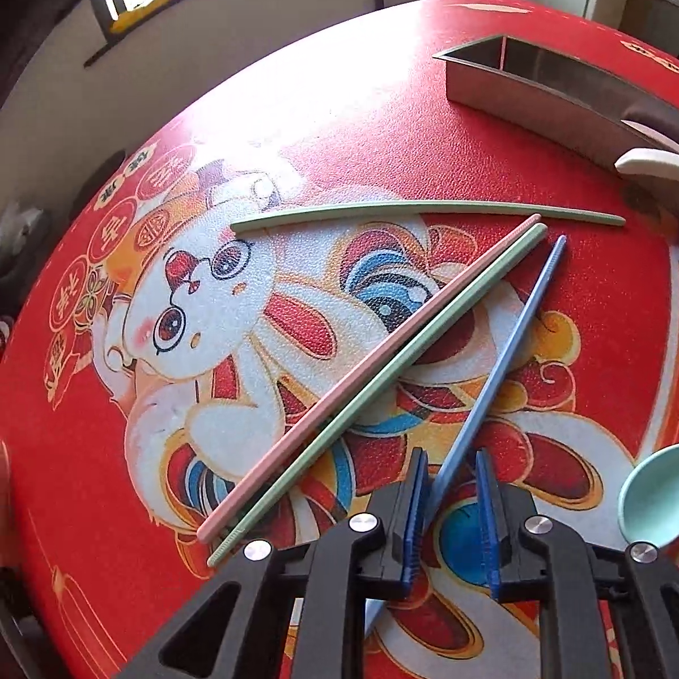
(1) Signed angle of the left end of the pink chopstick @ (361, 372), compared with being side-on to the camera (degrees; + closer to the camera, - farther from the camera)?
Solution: 5
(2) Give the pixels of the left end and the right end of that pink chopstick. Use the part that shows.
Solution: (199, 540) and (540, 215)
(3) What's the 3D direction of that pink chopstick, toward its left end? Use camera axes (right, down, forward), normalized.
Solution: (-0.74, 0.67, -0.07)
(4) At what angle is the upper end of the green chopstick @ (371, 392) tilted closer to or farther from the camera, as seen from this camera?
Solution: 1 deg farther.
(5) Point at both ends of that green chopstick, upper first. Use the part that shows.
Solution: (546, 225) and (208, 565)
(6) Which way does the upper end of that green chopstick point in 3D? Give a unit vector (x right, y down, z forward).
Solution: (0.73, -0.69, 0.05)
